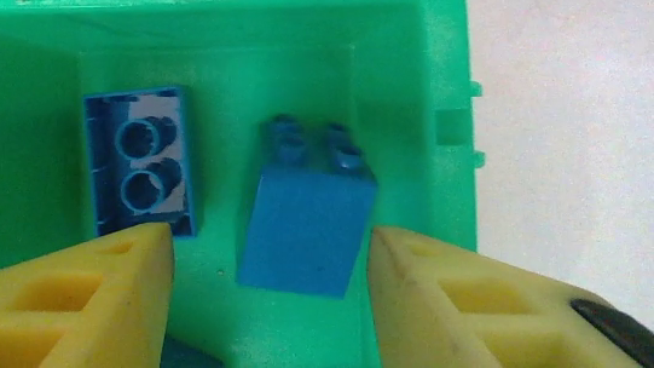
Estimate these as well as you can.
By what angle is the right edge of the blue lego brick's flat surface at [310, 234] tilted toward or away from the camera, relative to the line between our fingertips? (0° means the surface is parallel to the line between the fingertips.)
1° toward the camera
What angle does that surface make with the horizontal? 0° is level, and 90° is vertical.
8°
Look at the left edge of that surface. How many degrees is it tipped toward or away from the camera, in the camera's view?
4° toward the camera
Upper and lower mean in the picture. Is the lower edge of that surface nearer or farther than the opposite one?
Farther
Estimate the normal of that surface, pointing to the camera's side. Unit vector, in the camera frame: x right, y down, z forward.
x=0.09, y=0.32, z=-0.94
